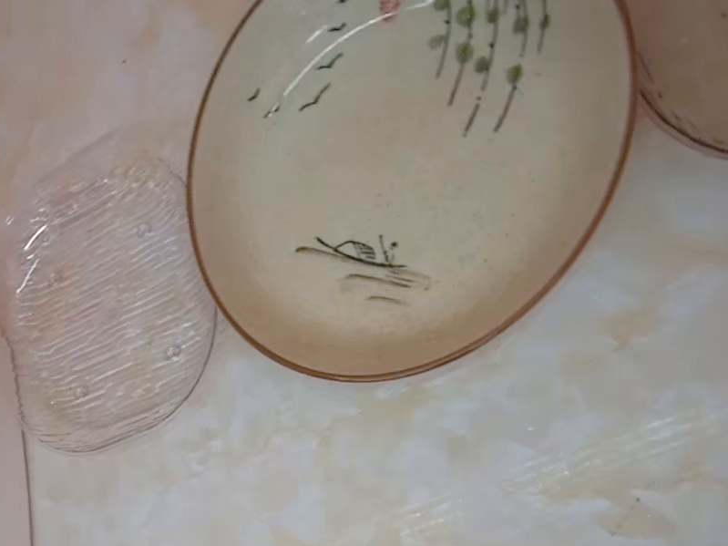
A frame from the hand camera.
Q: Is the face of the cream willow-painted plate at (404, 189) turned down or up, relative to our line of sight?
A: up
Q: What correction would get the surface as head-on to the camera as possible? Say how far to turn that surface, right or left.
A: turn it 8° right
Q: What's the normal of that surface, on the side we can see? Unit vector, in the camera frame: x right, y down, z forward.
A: x=-0.18, y=-0.28, z=-0.94
